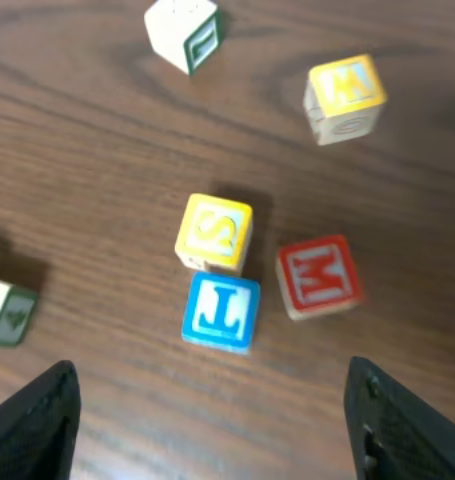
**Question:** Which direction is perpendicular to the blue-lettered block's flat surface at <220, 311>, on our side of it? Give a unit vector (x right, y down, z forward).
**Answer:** [-0.05, -0.25, -0.97]

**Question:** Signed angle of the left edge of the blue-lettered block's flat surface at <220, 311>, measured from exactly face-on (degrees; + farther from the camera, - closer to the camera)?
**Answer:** 4

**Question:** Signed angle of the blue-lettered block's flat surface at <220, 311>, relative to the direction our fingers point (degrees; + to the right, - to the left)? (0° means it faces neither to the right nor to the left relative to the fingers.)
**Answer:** -7

